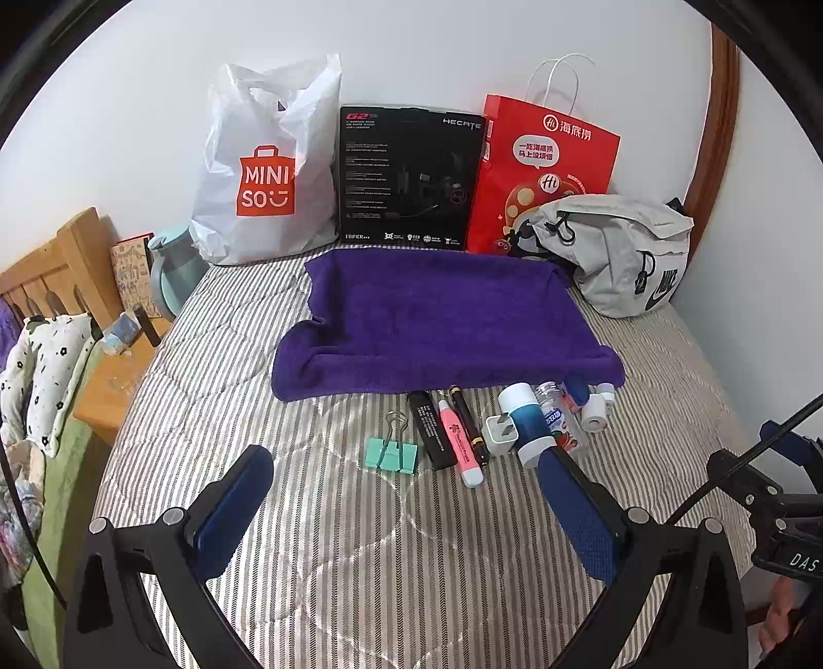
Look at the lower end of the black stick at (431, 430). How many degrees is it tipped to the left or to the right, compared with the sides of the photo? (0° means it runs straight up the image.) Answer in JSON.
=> {"direction": "right", "degrees": 21}
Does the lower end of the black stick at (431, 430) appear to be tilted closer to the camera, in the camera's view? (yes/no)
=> Yes.
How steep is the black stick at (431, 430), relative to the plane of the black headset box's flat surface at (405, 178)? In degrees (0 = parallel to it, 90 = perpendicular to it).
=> 74°.
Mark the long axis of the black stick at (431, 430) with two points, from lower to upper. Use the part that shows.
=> (446, 470) and (415, 390)
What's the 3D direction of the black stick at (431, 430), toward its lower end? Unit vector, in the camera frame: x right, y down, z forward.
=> (0.29, 0.68, -0.68)
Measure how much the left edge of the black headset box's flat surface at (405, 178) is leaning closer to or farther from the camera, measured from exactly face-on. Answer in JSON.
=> {"direction": "closer", "degrees": 1}
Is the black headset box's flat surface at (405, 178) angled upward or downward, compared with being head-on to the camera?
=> Down.
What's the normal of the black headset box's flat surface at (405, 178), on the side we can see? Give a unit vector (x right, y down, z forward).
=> (0.03, 0.69, -0.73)
